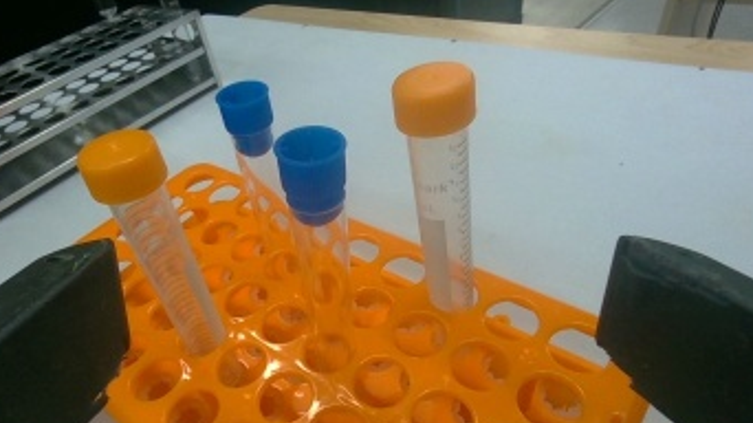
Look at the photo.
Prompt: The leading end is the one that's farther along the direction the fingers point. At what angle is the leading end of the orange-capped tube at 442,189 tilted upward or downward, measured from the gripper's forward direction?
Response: 63 degrees down

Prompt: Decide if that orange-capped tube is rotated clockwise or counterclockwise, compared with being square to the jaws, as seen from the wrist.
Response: CCW

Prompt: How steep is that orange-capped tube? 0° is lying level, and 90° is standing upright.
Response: 87 degrees

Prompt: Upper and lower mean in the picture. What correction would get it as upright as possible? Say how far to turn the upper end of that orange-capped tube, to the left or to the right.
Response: turn it 3 degrees right

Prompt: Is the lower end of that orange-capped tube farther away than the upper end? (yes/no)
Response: yes

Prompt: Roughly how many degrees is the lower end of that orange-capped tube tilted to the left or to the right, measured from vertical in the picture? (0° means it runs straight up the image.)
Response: 5 degrees right

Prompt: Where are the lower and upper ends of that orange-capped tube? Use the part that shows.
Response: 452,309 and 430,62

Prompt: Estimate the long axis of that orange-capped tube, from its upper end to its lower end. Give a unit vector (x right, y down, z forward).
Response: (0.16, 0.76, 0.63)

